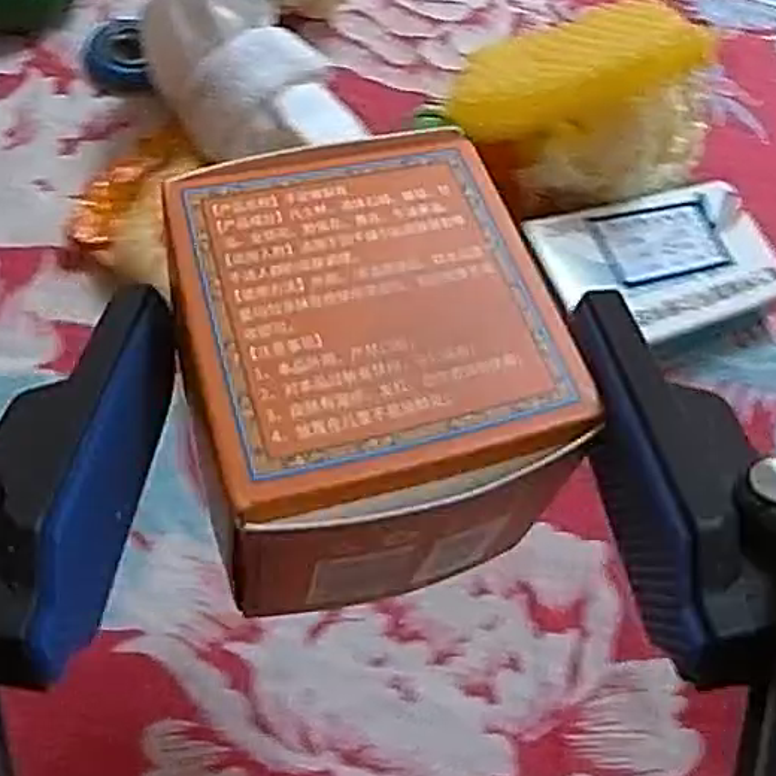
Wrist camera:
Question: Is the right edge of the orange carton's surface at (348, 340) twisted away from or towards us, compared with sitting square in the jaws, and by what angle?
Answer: 2 deg away from us

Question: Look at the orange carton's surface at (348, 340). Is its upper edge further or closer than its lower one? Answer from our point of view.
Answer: further

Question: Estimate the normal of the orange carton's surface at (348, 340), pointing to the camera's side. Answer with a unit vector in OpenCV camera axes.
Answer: [0.06, -0.37, -0.93]

